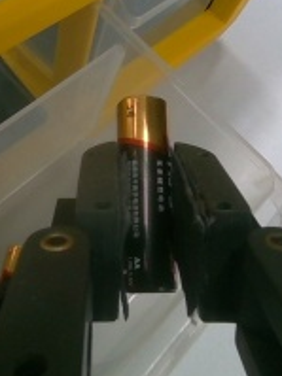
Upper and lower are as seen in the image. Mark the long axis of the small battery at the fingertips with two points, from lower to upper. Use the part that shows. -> (151, 292) and (141, 96)
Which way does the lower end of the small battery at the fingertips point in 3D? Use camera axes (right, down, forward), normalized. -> (0.05, 1.00, -0.08)
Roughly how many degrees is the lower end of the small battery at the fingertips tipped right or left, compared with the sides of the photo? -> right by 3 deg
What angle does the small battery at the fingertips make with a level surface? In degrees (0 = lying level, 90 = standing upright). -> 13 deg
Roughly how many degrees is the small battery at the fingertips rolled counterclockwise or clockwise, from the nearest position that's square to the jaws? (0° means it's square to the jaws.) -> counterclockwise by 2 deg
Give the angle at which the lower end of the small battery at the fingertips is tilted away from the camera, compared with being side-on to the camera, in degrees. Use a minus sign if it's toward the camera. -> -4
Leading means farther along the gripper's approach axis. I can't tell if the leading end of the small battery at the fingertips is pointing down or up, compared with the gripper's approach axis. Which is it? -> up
